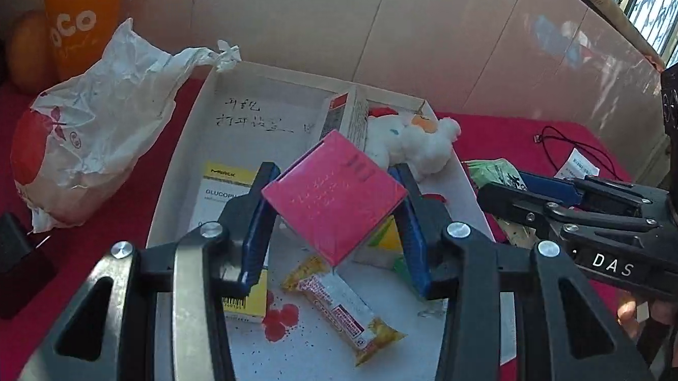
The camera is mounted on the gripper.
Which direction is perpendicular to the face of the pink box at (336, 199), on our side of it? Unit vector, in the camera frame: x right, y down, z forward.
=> [0.06, -0.34, -0.94]
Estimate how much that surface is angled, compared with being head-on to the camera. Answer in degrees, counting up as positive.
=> 18
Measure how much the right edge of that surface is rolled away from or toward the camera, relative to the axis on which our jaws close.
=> 2 degrees away from the camera
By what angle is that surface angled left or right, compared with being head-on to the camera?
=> 3 degrees right
